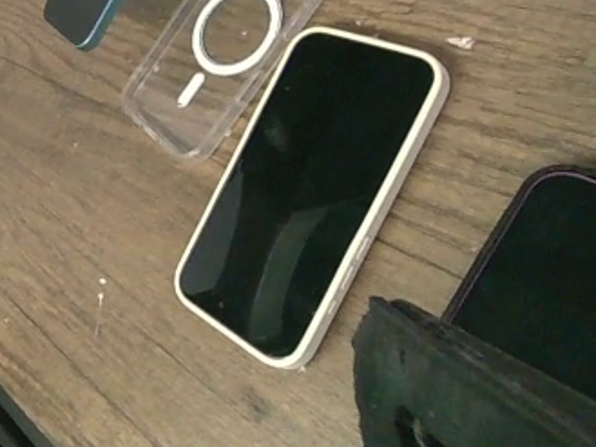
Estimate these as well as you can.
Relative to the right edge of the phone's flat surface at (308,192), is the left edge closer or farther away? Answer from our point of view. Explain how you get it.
Normal (right, down, forward): [-0.44, -0.21, -0.87]
Result: farther away

